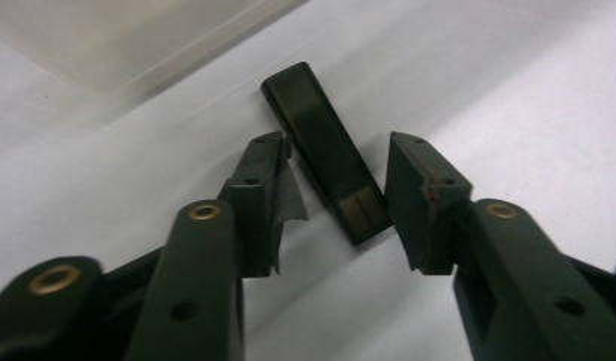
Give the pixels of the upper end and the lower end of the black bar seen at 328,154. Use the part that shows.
280,71 and 375,235
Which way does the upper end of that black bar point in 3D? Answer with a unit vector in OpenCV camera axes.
x=-0.49, y=-0.87, z=0.10
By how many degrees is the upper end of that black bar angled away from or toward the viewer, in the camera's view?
away by 8 degrees
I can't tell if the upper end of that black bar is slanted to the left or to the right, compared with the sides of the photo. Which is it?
left
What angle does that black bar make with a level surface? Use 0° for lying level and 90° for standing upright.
4 degrees
